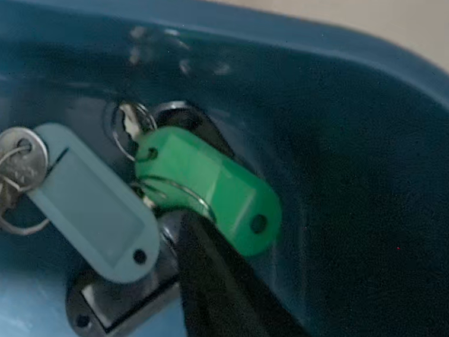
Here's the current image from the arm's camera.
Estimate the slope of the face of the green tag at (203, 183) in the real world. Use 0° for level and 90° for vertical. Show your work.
Normal (right, down, forward): (0.15, 0.22, -0.96)
Up: (0.40, 0.14, -0.90)
Result: 15 degrees

